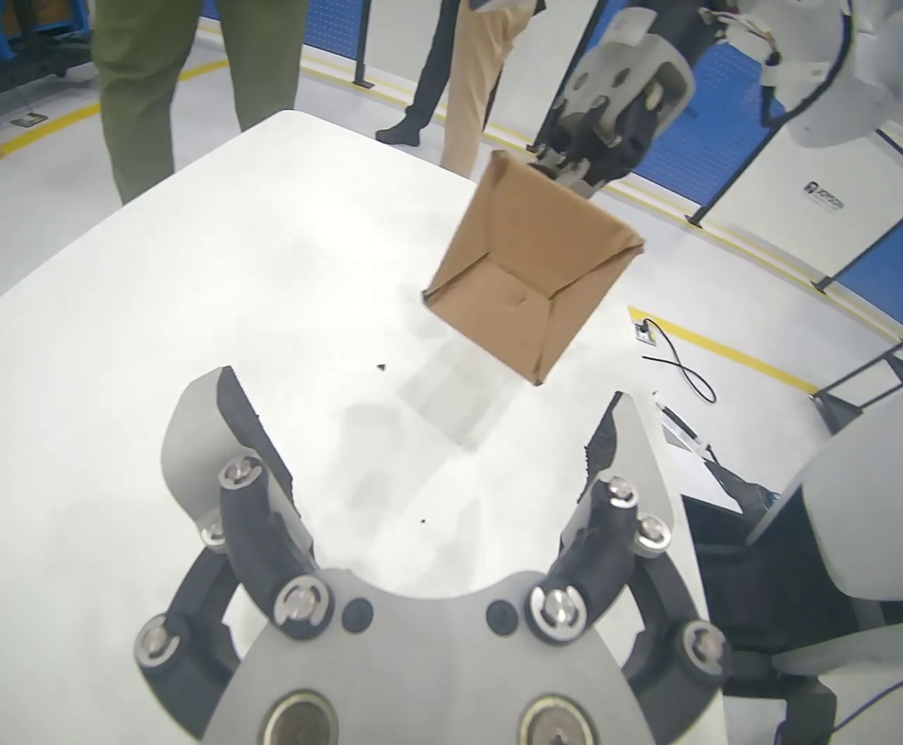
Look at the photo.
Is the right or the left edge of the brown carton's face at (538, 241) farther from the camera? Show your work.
Normal (right, down, forward): [-0.46, 0.43, -0.77]
Result: the left edge
